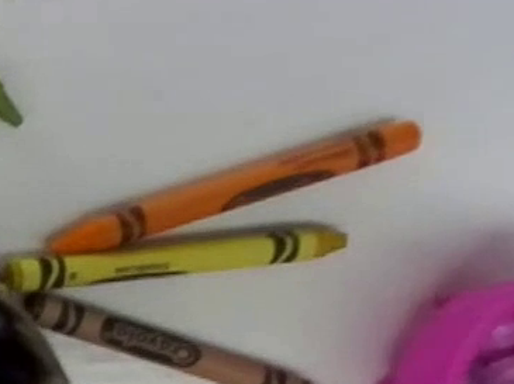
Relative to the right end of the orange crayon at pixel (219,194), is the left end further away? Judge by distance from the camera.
No.
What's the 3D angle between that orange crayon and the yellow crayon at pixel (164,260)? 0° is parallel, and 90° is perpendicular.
12 deg.
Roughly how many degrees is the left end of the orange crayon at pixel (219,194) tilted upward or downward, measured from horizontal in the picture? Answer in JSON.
{"direction": "down", "degrees": 18}
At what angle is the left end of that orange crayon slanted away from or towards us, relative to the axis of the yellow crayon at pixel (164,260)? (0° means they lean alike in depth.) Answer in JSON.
{"direction": "away", "degrees": 2}
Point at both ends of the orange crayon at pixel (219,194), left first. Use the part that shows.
(49,249) and (420,130)
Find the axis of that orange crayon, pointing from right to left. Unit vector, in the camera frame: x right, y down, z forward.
(-0.85, 0.24, -0.46)
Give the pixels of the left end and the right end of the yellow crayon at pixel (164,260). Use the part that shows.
(4,279) and (347,238)
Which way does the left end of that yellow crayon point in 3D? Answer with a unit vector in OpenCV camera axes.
(-0.87, 0.05, -0.50)
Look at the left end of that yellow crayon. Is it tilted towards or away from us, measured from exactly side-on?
Towards.
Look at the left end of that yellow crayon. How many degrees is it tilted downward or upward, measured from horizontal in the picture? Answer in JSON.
{"direction": "down", "degrees": 7}
